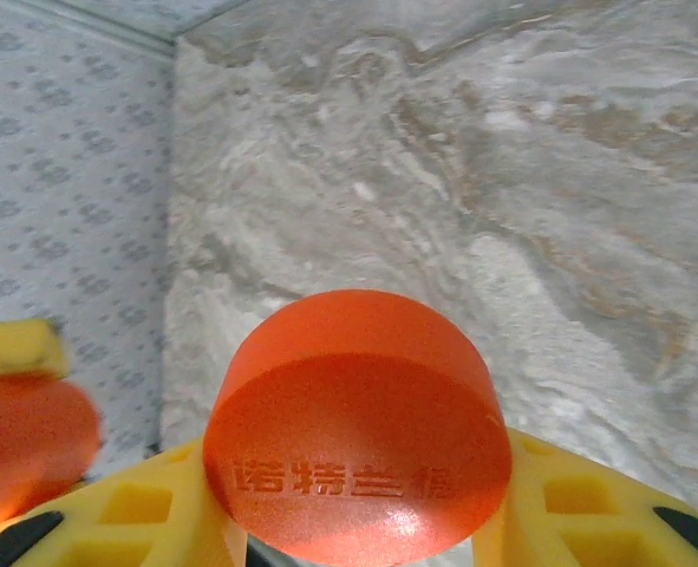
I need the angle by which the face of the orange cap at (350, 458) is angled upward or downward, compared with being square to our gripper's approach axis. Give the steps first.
Normal (right, down, forward): x=-0.03, y=0.40, z=-0.91
Fingers: x=0.00, y=-0.43, z=0.91
Result: upward by 1°
